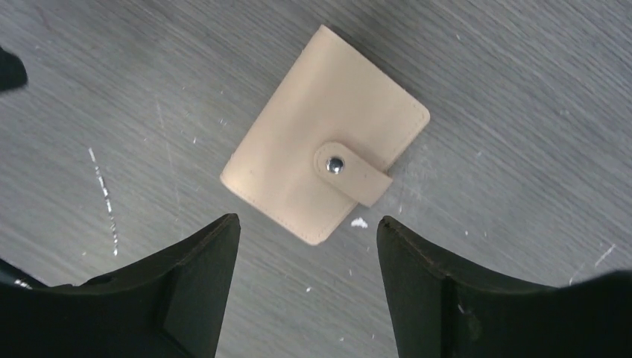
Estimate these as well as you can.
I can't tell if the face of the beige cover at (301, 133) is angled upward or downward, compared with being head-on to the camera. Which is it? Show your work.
Normal (right, down, forward): (-0.06, 0.29, -0.95)
Result: down
